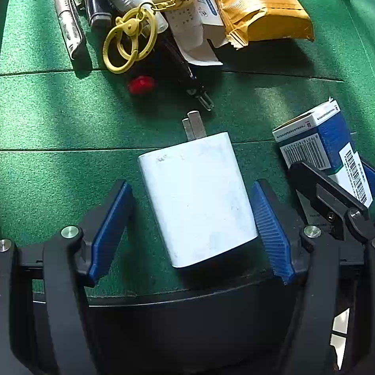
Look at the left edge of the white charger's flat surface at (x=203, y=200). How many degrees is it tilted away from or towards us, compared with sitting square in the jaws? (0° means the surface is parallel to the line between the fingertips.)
12° towards us.
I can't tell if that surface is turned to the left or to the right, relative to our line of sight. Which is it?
To the right.
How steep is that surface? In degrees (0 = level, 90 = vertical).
1°.
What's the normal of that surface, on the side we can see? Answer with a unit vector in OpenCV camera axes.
x=0.21, y=-0.01, z=-0.98
